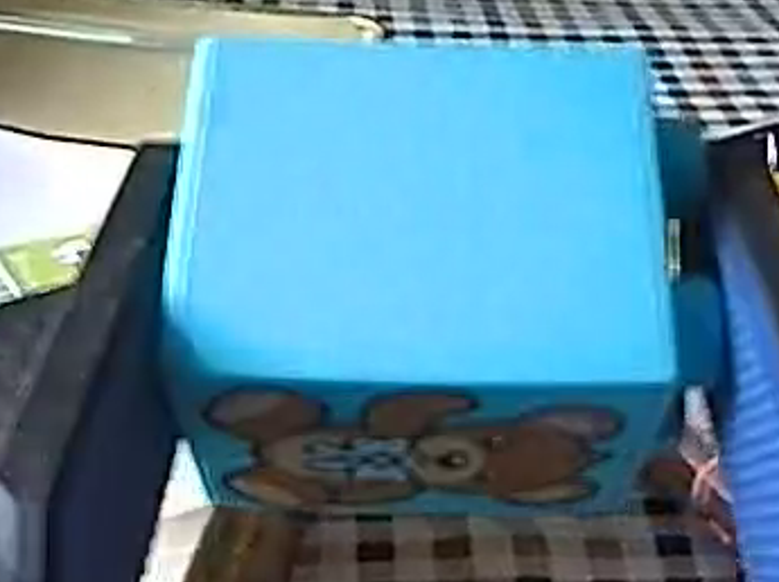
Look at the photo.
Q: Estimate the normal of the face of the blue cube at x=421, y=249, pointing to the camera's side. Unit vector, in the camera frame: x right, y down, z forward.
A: [-0.01, -0.46, -0.89]
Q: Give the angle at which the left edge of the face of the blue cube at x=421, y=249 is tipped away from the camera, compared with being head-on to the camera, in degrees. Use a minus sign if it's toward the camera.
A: 0
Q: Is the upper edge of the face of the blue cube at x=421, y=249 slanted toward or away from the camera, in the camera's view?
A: Away from the camera
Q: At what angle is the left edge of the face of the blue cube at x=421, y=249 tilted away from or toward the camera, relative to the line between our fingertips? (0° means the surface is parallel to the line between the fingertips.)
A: 0°
